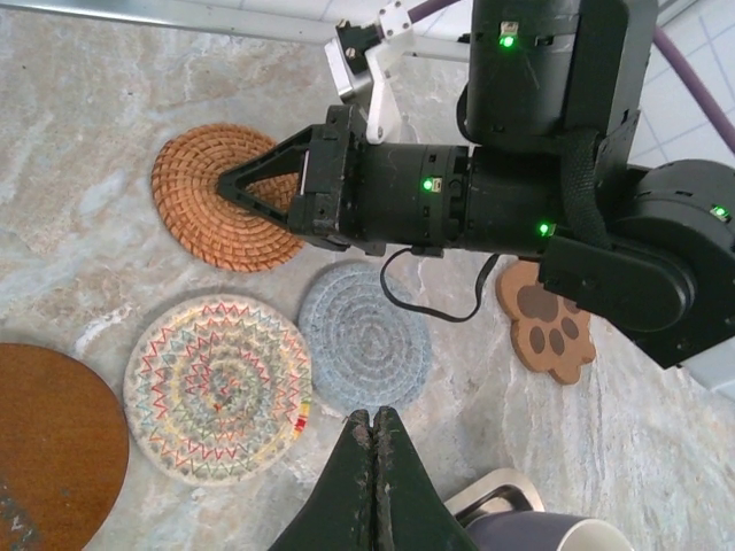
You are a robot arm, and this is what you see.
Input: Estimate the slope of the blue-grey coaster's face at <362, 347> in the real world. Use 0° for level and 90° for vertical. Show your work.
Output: Normal (right, down, forward): [0.49, -0.31, -0.82]
Up: [0.49, -0.31, -0.82]
Result: 0°
